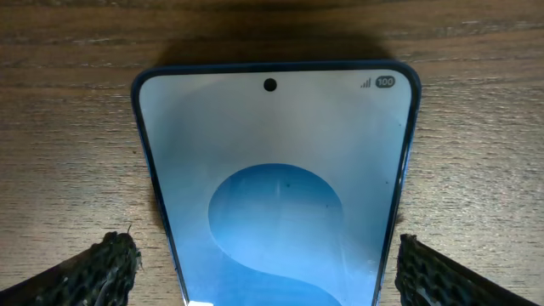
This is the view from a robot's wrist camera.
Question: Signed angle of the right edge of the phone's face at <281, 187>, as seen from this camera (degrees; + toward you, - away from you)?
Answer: 1

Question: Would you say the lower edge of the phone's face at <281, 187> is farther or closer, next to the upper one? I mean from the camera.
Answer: farther

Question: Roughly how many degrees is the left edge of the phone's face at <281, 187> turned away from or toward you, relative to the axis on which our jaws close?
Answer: away by 3°

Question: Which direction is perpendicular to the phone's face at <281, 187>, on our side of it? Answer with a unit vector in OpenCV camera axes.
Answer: [-0.05, 0.41, -0.91]

